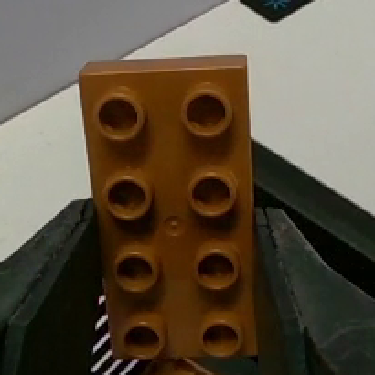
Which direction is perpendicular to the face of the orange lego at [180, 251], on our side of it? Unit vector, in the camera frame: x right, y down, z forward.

(-0.04, 0.40, -0.92)

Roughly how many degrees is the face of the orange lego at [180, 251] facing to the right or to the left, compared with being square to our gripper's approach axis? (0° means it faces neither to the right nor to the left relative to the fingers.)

1 deg left

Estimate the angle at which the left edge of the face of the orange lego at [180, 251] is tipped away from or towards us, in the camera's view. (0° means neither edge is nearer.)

3 deg away

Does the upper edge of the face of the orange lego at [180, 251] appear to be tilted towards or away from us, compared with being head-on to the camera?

Towards

